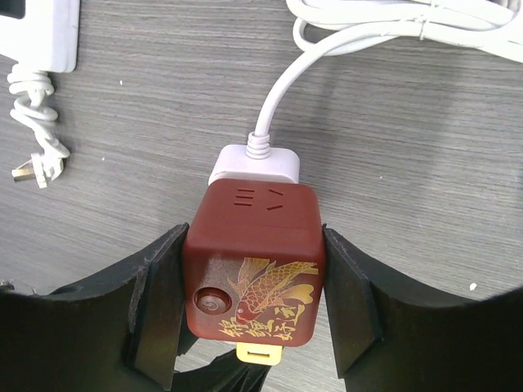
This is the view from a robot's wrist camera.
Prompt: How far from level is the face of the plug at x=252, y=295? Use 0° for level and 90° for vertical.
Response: 18 degrees.

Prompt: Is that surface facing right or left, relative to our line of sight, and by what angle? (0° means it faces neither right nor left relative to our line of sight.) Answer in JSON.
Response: {"direction": "left", "degrees": 7}

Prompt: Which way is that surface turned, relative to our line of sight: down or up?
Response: Down.

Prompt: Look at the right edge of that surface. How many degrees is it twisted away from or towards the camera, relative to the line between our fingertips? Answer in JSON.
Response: {"direction": "towards", "degrees": 4}

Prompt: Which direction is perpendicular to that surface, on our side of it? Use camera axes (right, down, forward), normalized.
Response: x=-0.07, y=0.43, z=-0.90

